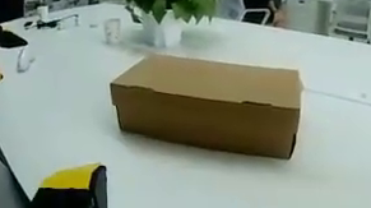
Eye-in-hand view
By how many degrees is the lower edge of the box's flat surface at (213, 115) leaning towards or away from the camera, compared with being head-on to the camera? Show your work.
Normal (right, down, forward): (-0.35, 0.49, -0.80)
Result: away from the camera by 33°
